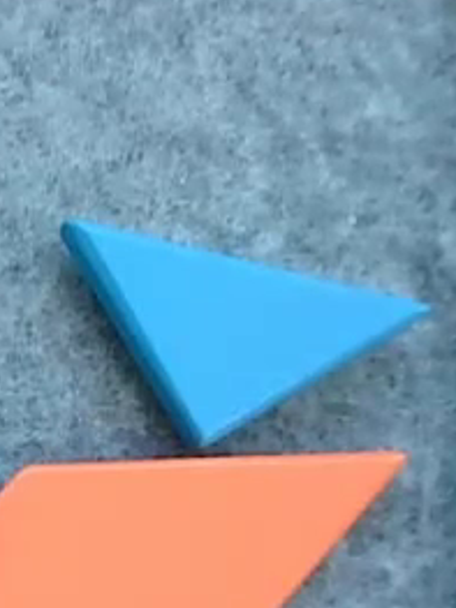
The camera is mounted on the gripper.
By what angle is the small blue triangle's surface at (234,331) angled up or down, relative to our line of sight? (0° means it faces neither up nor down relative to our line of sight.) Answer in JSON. {"direction": "up", "degrees": 13}
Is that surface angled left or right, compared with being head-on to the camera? right
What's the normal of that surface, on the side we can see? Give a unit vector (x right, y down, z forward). (0.25, -0.24, -0.94)
